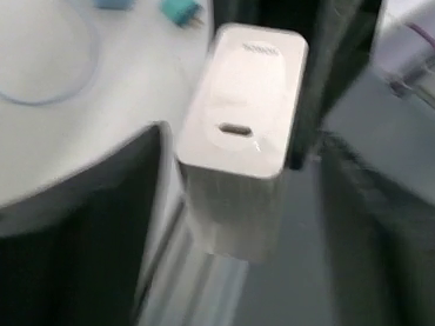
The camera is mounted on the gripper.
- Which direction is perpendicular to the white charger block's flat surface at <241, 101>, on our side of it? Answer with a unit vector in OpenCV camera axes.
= (-0.06, -0.51, -0.86)
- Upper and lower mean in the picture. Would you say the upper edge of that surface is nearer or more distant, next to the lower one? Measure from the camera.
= more distant
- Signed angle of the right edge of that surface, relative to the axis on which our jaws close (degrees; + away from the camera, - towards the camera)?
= 1
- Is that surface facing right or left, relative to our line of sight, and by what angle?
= left by 1 degree
